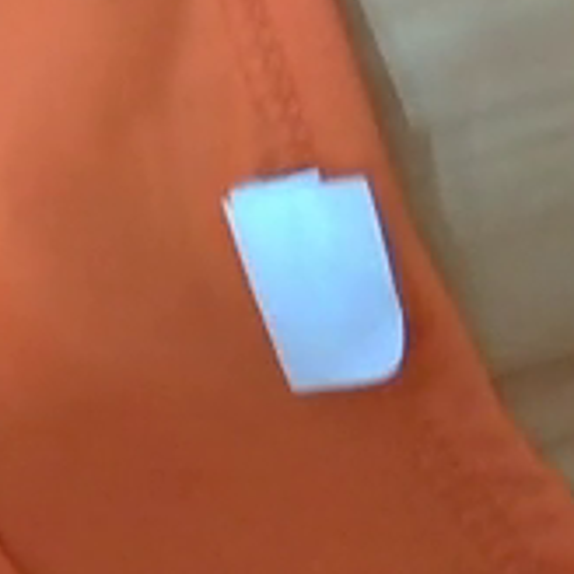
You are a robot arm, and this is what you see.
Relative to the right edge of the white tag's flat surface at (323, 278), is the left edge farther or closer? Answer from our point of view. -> Farther
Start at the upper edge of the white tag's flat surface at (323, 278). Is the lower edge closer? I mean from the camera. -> No
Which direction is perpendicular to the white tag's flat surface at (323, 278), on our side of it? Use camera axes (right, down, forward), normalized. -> x=-0.25, y=0.34, z=-0.91
